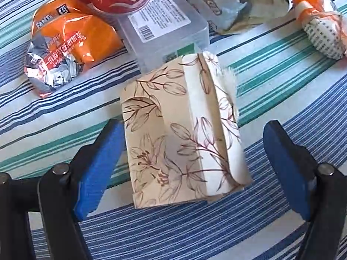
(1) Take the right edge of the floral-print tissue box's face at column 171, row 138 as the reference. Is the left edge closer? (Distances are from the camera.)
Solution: no
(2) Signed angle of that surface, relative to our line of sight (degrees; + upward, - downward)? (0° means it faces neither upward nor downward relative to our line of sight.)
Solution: 7
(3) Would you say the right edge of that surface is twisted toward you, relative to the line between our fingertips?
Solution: yes
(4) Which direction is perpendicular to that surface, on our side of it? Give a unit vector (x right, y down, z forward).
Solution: [-0.59, -0.13, -0.80]
